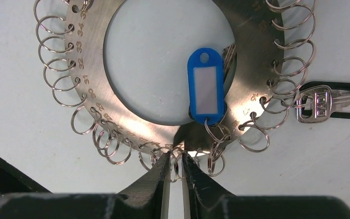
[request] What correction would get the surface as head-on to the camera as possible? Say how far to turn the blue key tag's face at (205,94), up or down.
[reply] turn it up by 9 degrees
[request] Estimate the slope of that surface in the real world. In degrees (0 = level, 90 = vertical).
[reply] 5 degrees
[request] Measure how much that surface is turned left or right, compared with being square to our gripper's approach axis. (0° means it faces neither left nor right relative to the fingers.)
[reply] left by 11 degrees
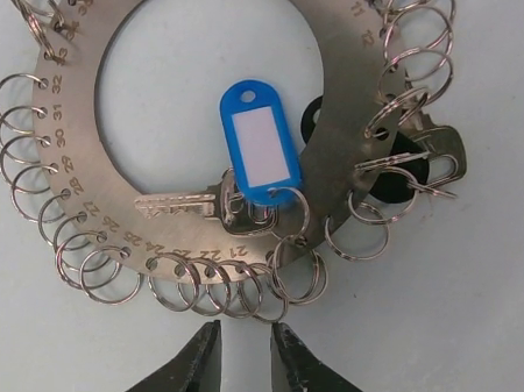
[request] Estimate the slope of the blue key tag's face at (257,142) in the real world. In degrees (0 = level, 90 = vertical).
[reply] 8 degrees
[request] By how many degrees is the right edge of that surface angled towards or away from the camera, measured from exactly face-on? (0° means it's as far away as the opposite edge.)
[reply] towards the camera by 5 degrees
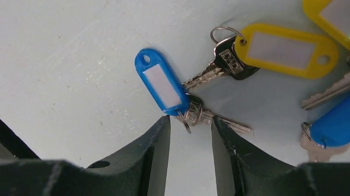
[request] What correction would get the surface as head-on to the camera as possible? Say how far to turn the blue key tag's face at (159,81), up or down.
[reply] turn it up by 28 degrees
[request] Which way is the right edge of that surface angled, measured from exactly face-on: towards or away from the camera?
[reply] towards the camera
